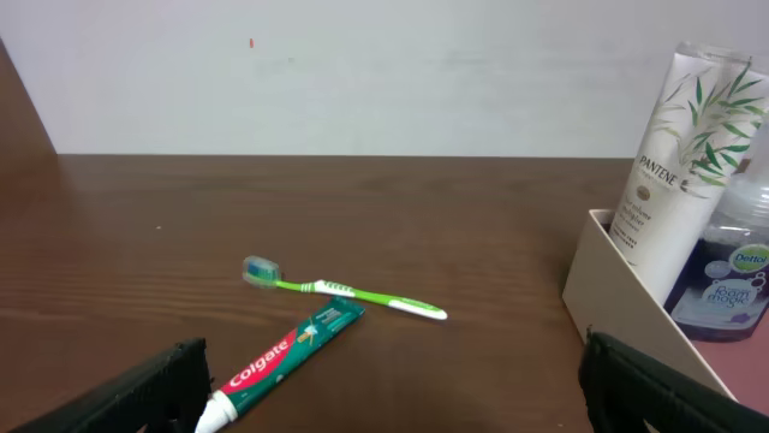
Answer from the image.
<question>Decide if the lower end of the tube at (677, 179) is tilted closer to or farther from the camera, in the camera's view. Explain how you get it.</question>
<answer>Ends: lower (630, 293); upper (734, 45)
Axis, upper to lower (right, down, forward): (-0.06, 0.90, 0.44)
Result: farther from the camera</answer>
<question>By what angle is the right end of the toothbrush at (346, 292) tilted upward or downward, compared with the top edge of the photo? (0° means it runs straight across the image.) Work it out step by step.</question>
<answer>Ends: right (447, 312); left (241, 272)
Result: 11° downward</answer>
